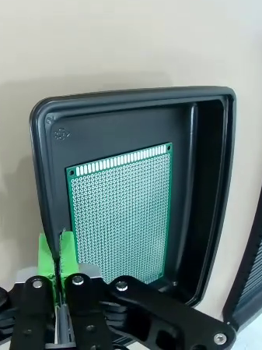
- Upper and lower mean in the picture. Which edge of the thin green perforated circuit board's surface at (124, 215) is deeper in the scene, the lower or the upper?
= lower
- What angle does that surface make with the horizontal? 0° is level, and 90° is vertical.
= 3°
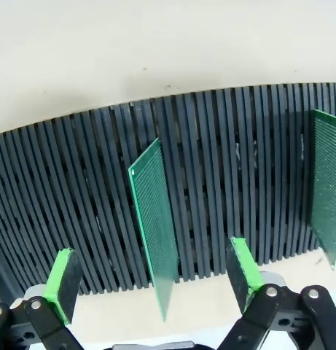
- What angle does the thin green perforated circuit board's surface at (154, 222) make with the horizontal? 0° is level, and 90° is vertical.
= 75°
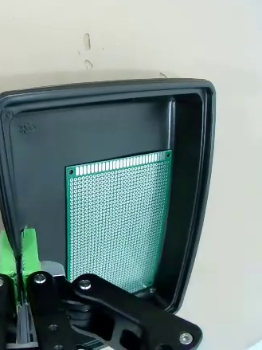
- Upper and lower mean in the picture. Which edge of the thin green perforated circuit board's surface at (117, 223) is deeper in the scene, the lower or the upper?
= lower
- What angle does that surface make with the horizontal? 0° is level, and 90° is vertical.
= 3°
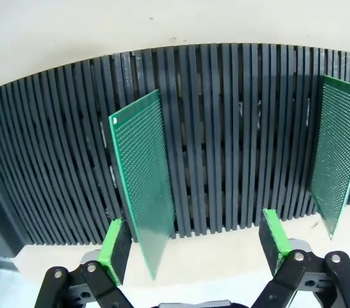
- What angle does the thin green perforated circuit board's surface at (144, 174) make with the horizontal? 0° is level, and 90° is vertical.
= 75°
